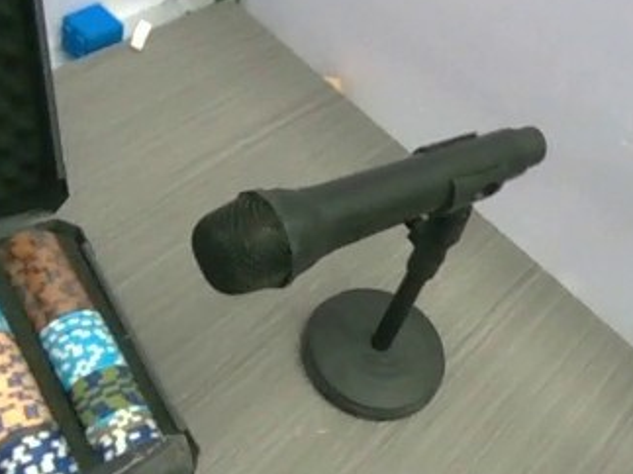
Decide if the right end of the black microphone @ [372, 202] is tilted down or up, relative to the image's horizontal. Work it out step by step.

Ends: right [545, 141]; left [198, 265]
Result: up

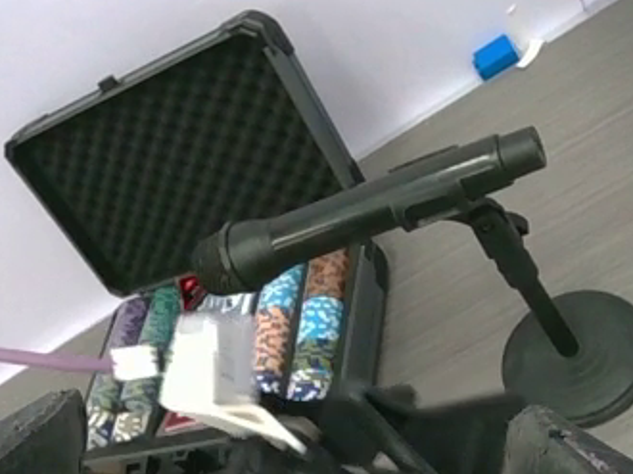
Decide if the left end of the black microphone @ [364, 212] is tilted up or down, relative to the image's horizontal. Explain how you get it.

Ends: left [194, 275]; right [543, 147]
Result: down

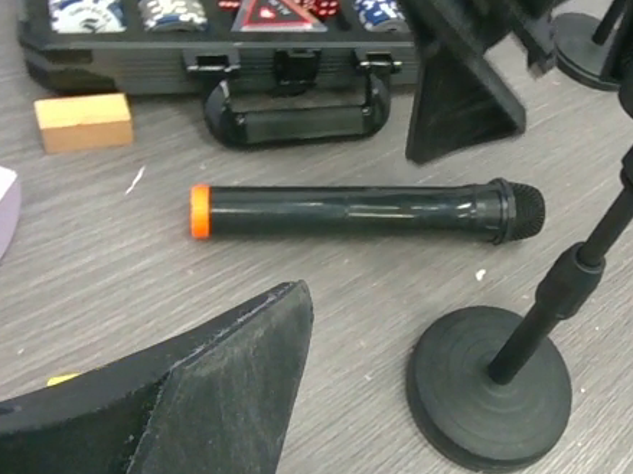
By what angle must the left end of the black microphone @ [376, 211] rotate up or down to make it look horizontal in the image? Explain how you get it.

Ends: left [190, 211]; right [544, 211]
Result: 0°

